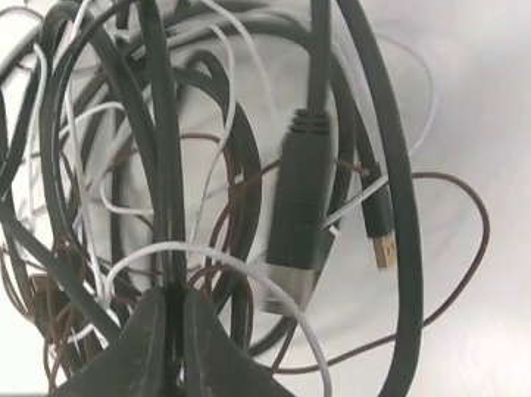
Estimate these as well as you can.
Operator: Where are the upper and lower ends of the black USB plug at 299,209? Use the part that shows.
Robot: 313,111 and 284,305
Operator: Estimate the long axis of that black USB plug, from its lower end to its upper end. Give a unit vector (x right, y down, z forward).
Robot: (0.13, -0.99, -0.05)
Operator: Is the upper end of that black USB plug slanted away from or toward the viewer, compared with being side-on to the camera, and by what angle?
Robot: Toward by 4°
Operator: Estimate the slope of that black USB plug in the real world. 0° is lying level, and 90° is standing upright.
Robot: 9°
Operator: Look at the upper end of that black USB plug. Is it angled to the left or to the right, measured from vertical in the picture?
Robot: Right
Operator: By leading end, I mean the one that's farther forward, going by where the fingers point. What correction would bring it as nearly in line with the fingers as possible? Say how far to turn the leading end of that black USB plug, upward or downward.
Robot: Turn it down by 48°
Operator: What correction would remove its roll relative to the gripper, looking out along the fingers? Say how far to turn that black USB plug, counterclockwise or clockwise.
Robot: Turn it CCW by 9°
